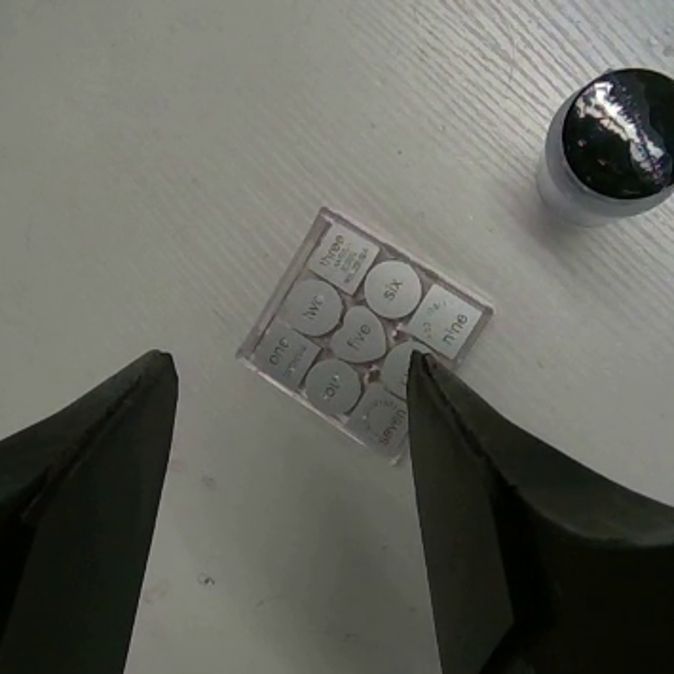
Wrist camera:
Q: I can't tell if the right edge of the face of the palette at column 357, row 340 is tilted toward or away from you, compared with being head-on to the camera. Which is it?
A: toward me
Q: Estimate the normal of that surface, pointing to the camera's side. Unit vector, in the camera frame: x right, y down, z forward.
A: x=-0.25, y=0.09, z=-0.96
